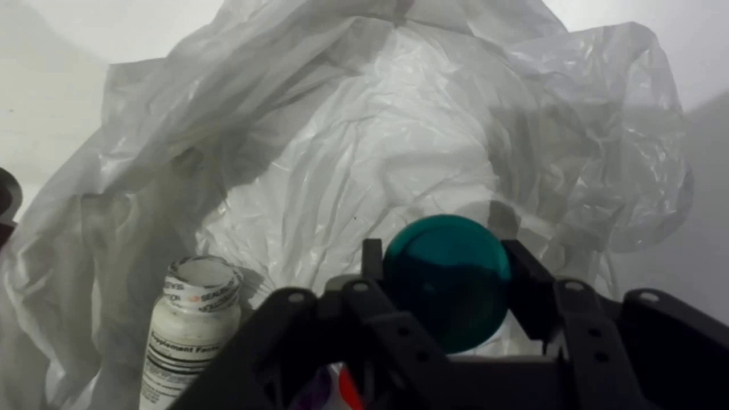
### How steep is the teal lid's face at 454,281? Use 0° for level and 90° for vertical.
5 degrees

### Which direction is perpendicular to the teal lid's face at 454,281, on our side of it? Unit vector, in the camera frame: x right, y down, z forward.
[-0.14, 0.07, -0.99]

